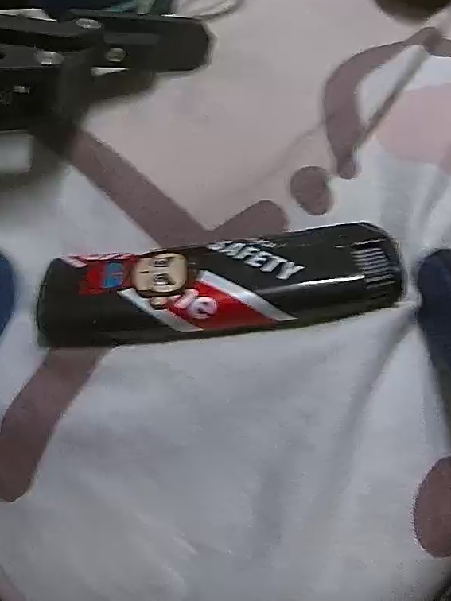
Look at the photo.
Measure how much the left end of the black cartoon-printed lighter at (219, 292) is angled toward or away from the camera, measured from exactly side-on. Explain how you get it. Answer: Ends: left (33, 311); right (402, 256)
Axis, right to left (right, down, forward): (-0.99, 0.15, 0.05)
Result: 4 degrees away
